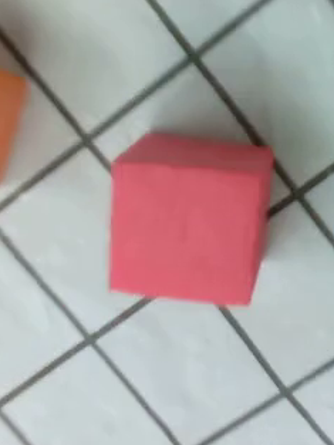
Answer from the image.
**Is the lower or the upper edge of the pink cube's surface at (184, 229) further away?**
The lower edge

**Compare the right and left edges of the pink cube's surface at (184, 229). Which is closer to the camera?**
The right edge

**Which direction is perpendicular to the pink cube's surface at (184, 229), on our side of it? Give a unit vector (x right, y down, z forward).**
x=-0.20, y=0.33, z=-0.92

